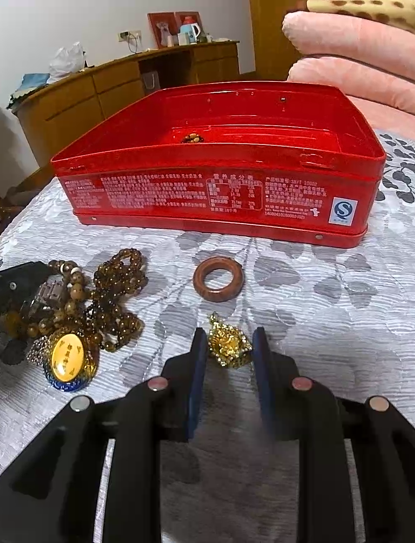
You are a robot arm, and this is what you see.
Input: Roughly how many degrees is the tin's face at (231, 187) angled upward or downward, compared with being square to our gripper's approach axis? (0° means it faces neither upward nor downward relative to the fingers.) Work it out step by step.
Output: Normal (right, down, forward): [-0.28, 0.76, -0.59]
Fingers: [0.08, -0.25, 0.97]
Result: 37° down
